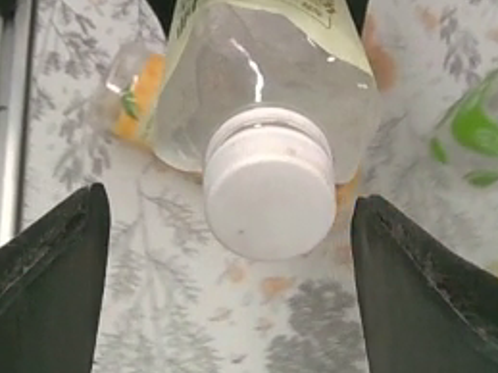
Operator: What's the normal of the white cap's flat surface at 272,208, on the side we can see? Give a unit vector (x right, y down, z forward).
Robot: x=0.00, y=0.54, z=-0.84
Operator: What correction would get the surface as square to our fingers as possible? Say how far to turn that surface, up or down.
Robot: turn it down by 22°
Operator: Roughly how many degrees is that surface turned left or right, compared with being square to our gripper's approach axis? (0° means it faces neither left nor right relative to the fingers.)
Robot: 0°
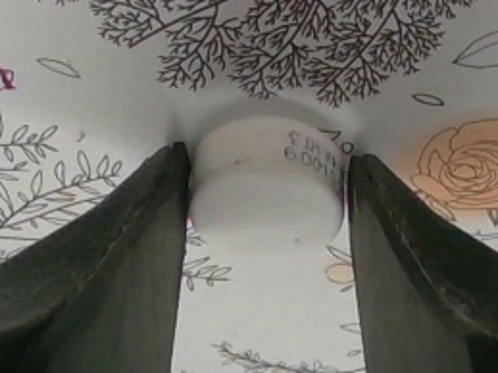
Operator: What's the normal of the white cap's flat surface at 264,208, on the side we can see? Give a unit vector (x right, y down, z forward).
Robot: x=-0.06, y=0.73, z=-0.68
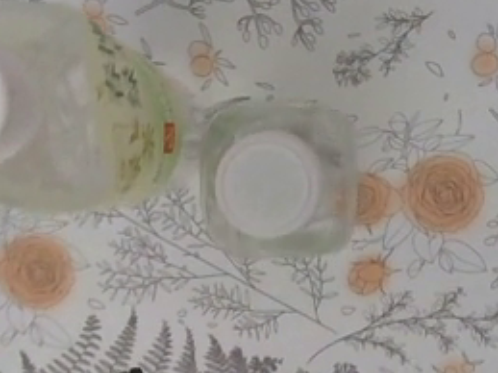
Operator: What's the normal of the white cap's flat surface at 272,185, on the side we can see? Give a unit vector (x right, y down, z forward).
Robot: x=-0.13, y=0.07, z=-0.99
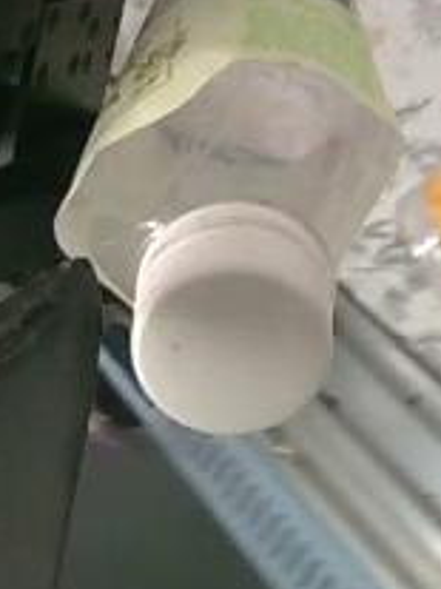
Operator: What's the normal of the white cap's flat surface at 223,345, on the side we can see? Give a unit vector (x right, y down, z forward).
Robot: x=0.00, y=0.43, z=-0.90
